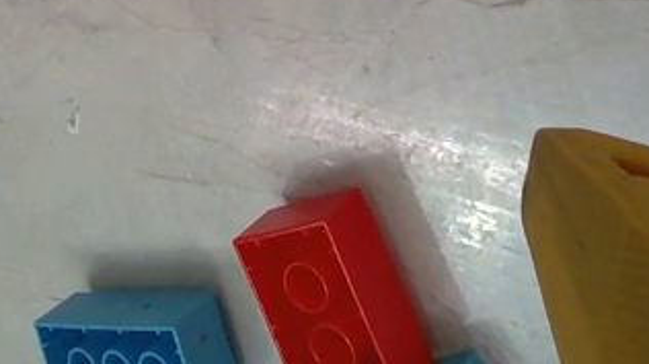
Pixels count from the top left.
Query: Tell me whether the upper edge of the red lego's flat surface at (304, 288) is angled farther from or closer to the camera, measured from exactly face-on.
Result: closer
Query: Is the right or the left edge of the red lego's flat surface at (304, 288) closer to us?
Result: right
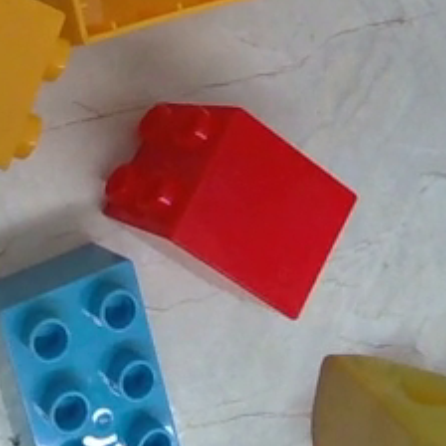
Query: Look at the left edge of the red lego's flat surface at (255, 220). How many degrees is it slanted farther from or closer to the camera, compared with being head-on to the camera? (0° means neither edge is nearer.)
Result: 36° closer
